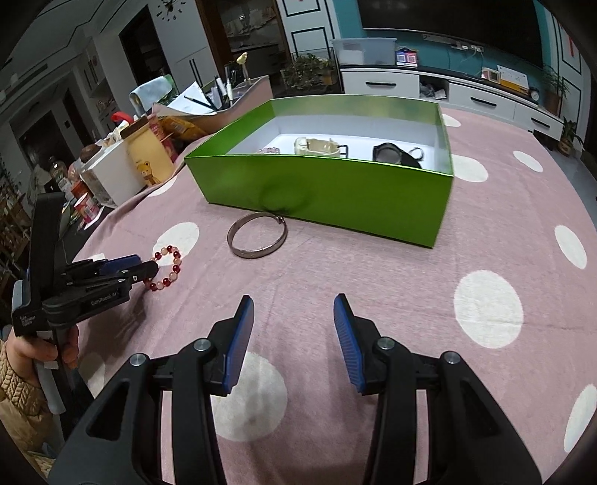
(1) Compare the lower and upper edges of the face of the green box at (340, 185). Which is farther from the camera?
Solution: lower
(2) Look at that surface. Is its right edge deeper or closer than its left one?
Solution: closer
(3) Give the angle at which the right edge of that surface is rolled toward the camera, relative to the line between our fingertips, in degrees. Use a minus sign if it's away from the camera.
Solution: 26
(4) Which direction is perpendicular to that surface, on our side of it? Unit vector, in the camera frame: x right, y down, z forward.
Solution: (-0.43, 0.74, -0.51)
